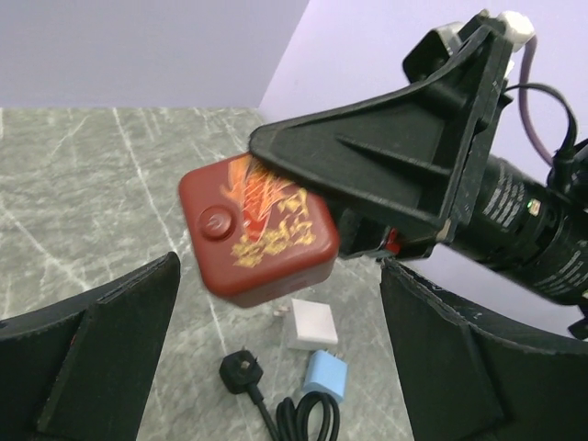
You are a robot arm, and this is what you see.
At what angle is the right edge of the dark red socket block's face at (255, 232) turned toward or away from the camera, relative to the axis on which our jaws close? 4 deg toward
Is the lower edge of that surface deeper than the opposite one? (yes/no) no
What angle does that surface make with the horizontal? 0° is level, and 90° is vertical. 46 deg
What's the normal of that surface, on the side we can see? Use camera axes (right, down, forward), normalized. x=-0.07, y=-0.27, z=-0.96
